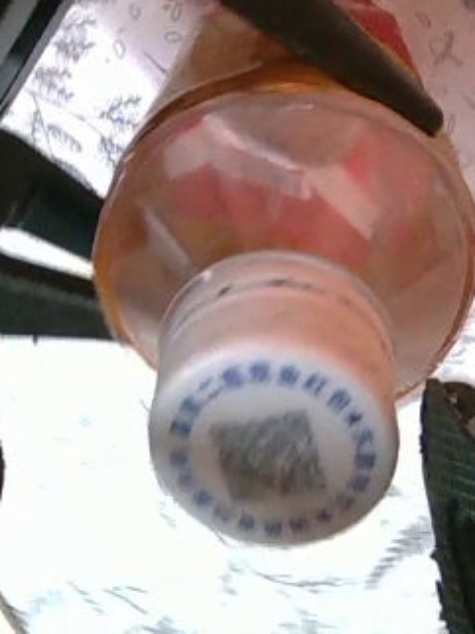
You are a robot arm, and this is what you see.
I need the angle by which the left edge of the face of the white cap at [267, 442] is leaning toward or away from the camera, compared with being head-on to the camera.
0°.
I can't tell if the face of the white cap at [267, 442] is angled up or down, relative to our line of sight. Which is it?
Down.
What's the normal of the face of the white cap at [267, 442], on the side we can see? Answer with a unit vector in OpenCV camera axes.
[-0.02, 0.52, -0.85]
